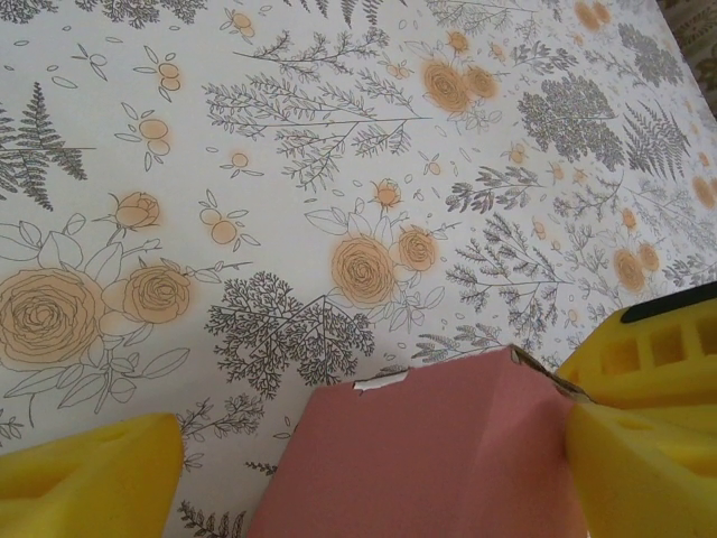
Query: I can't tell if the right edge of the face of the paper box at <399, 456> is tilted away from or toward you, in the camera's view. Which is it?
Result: Toward me.
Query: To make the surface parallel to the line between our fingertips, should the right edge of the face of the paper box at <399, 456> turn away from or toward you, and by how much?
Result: Turn it 48 degrees away from me.
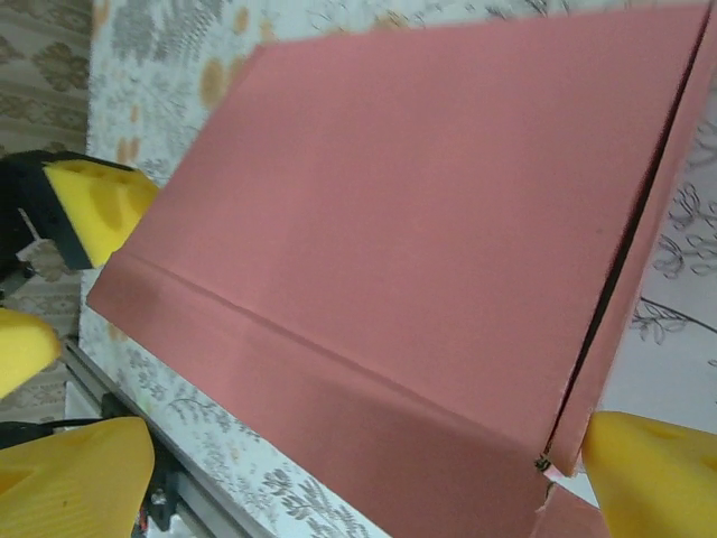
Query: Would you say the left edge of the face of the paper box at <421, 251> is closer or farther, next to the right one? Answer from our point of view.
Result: Farther.
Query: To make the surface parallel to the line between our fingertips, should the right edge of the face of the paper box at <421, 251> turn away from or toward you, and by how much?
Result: Turn it 29 degrees away from me.
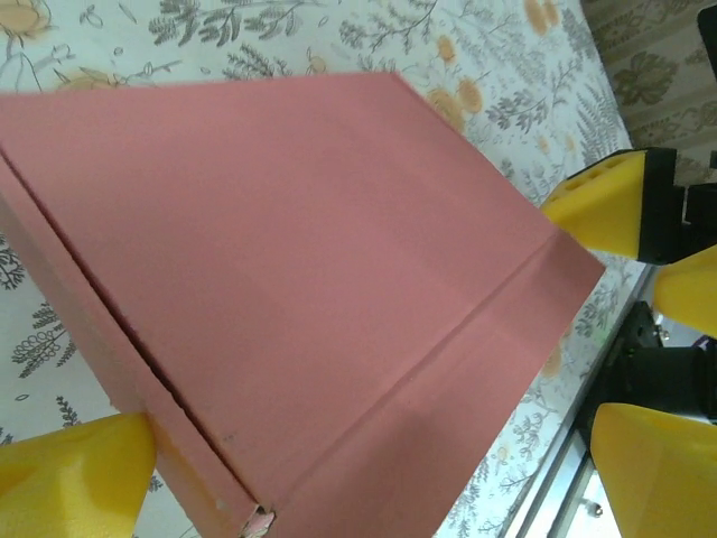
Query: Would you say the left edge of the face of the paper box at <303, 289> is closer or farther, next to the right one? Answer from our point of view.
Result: Closer.
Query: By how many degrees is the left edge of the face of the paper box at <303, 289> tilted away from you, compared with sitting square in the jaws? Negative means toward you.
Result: -26
